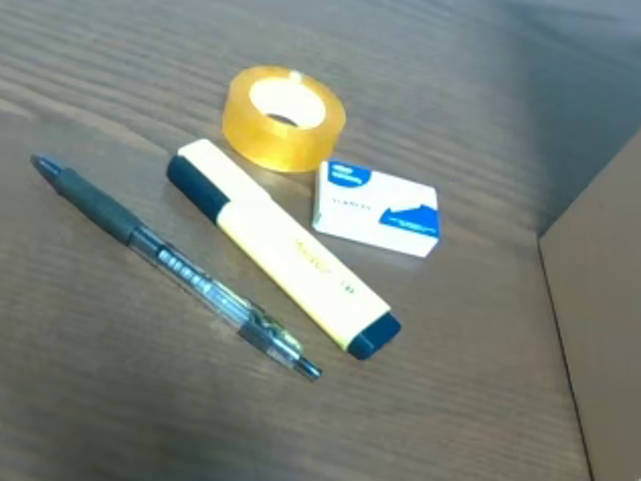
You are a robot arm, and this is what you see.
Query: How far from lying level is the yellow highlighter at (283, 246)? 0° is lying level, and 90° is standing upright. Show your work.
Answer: Ends: left (180, 148); right (384, 344)
Axis, right to left (right, down, forward): (-0.70, -0.66, 0.25)
Up: (0.34, -0.66, -0.67)
Result: 1°.
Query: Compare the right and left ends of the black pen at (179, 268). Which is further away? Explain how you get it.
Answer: Ends: right (319, 375); left (33, 157)
Axis, left to right (right, down, forward): (0.80, 0.58, -0.13)
Result: The left end.
